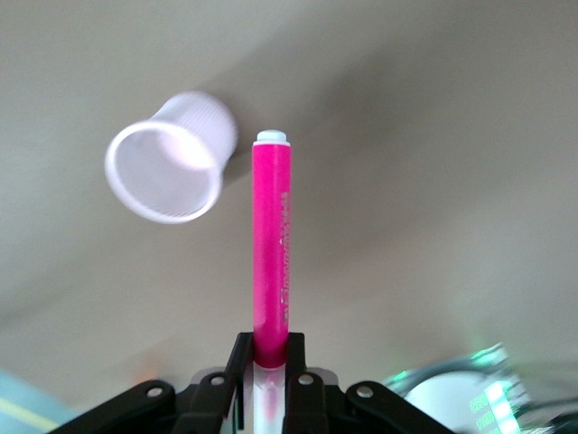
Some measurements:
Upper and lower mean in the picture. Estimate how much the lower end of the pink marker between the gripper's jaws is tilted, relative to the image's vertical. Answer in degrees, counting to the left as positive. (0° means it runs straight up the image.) 1
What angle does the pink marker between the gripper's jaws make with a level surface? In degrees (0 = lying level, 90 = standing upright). 22°
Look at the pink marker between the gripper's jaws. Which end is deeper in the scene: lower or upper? lower
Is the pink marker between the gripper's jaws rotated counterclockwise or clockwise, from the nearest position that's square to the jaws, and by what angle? CW by 3°
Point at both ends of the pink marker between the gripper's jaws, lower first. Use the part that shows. (269, 367) and (274, 130)
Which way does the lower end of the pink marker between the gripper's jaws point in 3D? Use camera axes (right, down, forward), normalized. (-0.03, 0.98, 0.21)
